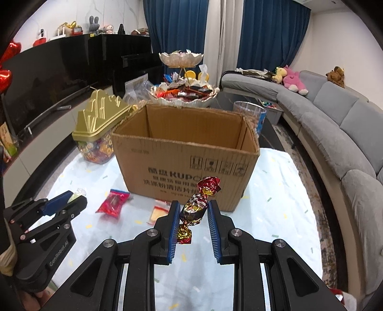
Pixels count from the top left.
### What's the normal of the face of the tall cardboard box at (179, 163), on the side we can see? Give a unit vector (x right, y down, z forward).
[-0.20, 0.61, -0.77]

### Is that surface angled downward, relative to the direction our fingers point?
Yes.

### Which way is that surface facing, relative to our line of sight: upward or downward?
Down.

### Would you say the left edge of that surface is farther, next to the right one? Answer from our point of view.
Yes.

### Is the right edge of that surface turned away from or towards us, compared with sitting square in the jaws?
Towards.

